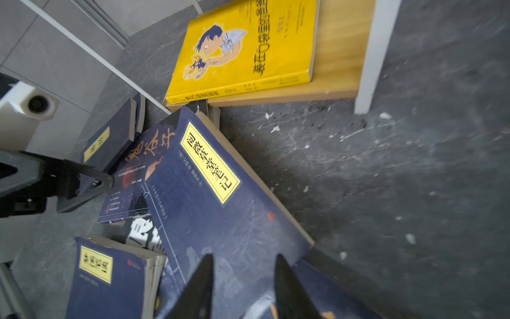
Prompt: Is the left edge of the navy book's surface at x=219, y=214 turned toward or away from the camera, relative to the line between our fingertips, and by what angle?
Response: 29° away from the camera

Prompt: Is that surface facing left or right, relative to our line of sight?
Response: left

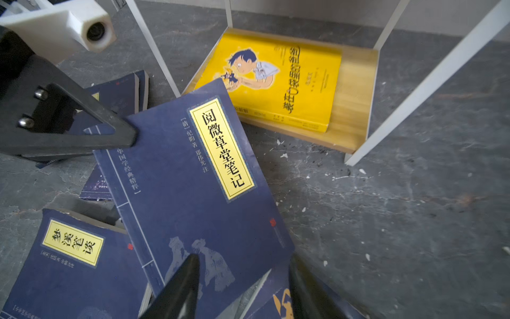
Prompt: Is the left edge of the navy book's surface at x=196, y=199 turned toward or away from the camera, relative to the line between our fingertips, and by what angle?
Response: 15° toward the camera

